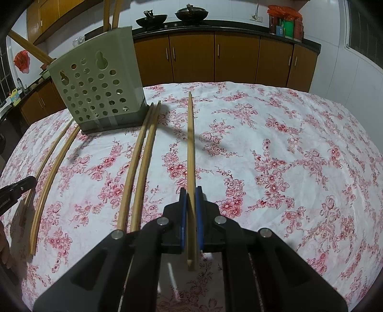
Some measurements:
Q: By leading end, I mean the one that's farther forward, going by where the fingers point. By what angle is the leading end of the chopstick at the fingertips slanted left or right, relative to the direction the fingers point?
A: 0°
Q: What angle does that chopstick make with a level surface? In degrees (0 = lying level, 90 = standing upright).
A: 0°
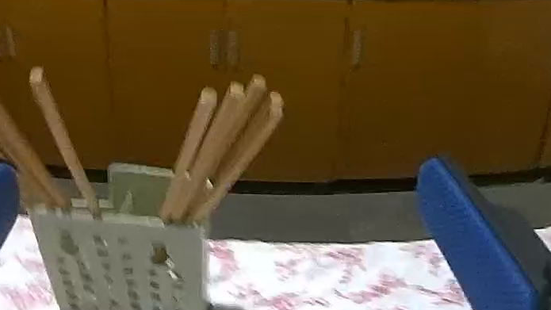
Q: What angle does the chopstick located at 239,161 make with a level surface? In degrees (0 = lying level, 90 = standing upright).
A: 60°
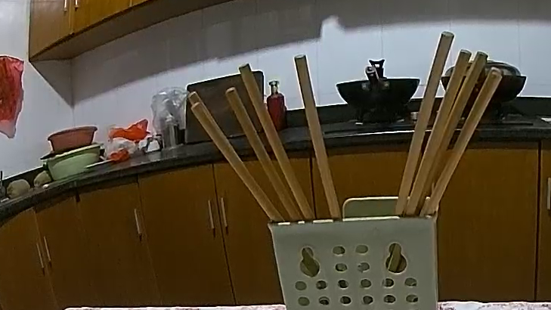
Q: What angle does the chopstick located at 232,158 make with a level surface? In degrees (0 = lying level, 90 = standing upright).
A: 60°
